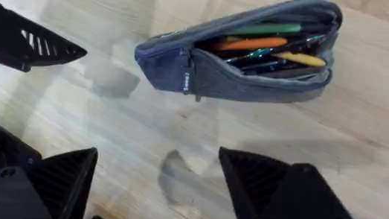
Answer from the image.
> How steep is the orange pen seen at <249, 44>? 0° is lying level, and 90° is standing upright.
2 deg
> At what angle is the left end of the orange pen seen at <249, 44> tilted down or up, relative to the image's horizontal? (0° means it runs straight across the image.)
down by 4 deg
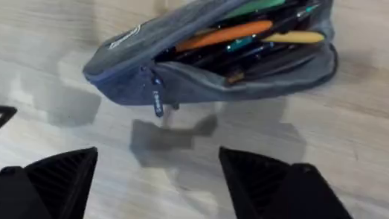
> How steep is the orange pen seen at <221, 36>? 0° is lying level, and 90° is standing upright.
4 deg
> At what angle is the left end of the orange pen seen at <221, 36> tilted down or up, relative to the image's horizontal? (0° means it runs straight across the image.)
down by 14 deg
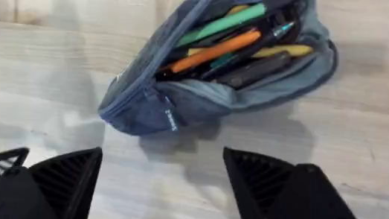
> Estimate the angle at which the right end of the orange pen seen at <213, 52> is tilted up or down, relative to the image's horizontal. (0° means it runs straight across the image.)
up by 22 deg
